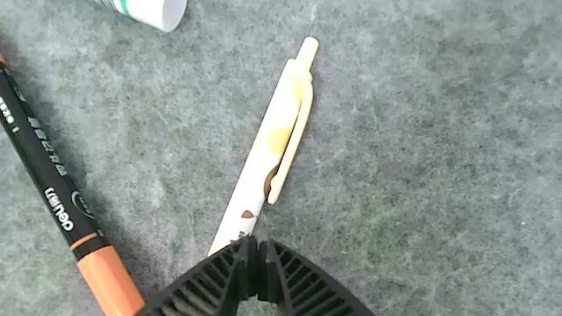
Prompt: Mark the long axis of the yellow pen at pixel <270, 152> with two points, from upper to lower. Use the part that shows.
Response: <316, 39> and <226, 261>

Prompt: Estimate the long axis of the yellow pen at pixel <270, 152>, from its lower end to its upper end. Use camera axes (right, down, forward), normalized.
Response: [0.37, -0.91, 0.17]

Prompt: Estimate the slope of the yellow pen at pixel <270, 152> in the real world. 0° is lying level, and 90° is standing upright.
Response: 2 degrees

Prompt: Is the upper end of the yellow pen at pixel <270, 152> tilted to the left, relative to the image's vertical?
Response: no

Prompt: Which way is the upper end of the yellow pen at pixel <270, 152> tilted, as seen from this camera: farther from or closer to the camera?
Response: farther

